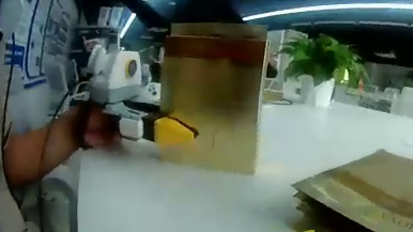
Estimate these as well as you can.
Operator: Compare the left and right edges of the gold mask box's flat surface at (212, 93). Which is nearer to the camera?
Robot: Right
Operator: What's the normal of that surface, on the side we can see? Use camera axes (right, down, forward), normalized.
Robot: (-0.36, 0.20, -0.91)
